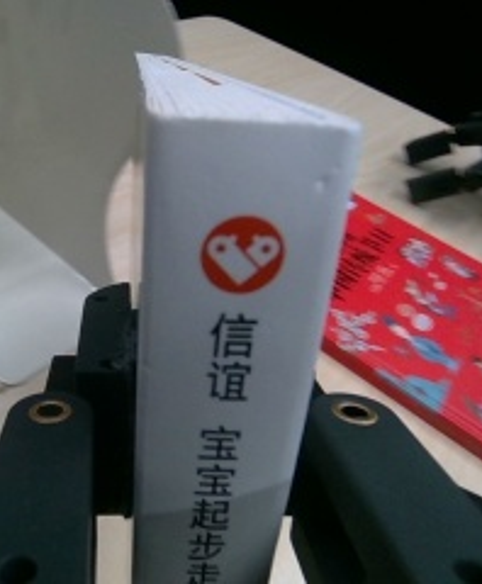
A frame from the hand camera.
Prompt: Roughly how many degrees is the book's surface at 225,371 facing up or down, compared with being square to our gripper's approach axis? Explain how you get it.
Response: Normal (right, down, forward): (0.15, 0.48, -0.87)
Fingers: (-0.21, -0.30, 0.93)
Result: 11° down

